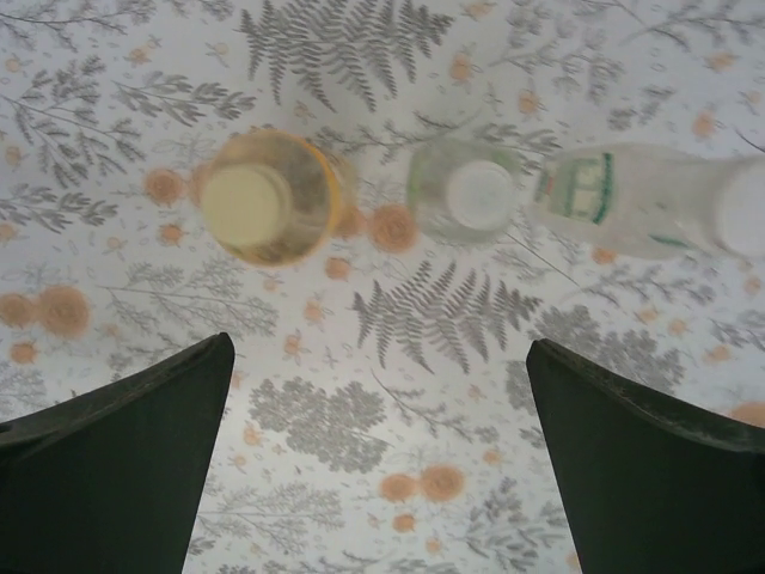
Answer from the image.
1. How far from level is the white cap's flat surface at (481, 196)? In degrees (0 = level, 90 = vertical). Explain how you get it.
Normal (right, down, forward): [-0.05, 0.28, -0.96]
Up: [-0.01, 0.22, -0.98]
Result: 4 degrees
